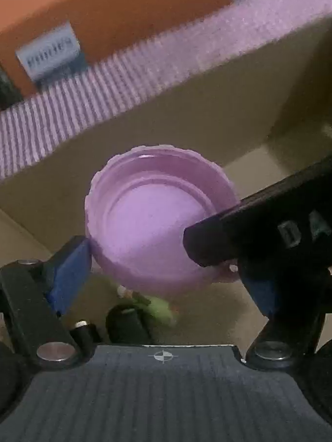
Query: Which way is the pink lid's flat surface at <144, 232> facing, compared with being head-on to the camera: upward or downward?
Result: Upward.
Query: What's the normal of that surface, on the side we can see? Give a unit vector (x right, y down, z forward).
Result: x=0.02, y=-0.45, z=-0.89
